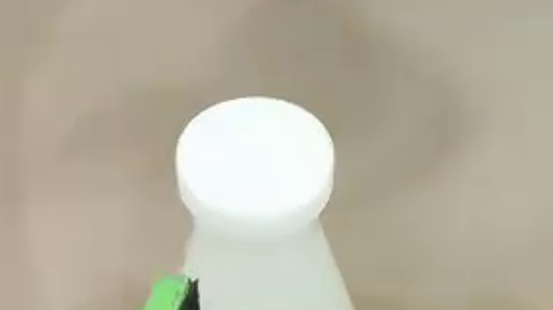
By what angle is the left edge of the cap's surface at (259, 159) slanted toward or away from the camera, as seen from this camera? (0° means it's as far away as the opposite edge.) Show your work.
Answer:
Normal (right, down, forward): x=0.00, y=-0.67, z=-0.74
Result: 1° away
